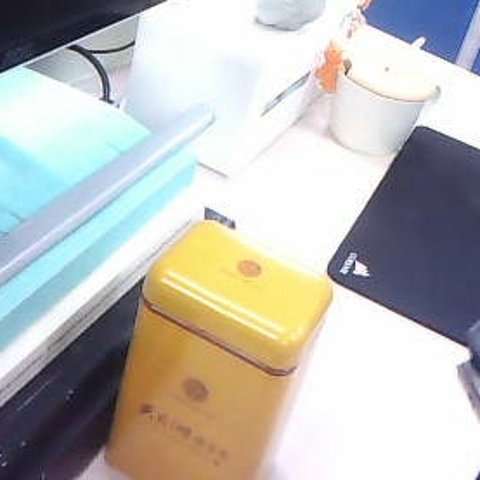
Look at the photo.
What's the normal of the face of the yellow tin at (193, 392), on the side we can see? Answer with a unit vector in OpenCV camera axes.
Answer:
x=-0.43, y=0.48, z=-0.77
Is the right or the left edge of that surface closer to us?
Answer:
right
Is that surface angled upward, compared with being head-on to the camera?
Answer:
nope
